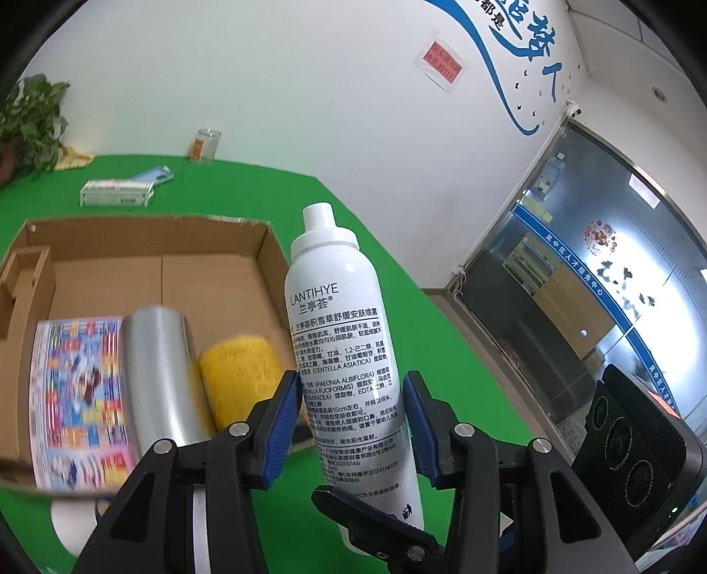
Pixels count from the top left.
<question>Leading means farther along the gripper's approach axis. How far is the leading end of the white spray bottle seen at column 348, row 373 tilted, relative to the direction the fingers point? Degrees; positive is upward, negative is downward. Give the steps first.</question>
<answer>Ends: upper column 312, row 203; lower column 389, row 538
Axis, lower to upper (right, down, forward): [-0.22, -0.96, 0.17]
Fingers: [-0.01, -0.20, 0.98]
Result: 68</answer>
